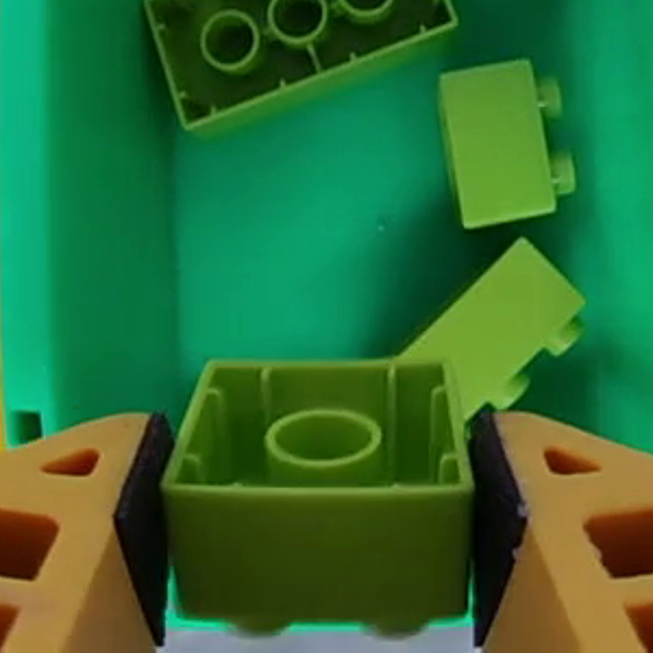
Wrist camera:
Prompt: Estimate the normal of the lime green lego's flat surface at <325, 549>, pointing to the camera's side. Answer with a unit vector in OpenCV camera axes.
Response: (-0.04, 0.39, -0.92)

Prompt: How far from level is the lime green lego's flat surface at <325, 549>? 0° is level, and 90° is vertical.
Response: 18°

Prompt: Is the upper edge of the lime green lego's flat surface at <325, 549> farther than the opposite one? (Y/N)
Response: N

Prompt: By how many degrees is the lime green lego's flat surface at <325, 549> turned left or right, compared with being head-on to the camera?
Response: Left by 3°

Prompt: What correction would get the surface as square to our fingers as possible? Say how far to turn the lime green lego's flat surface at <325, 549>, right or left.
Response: Turn it right by 4°

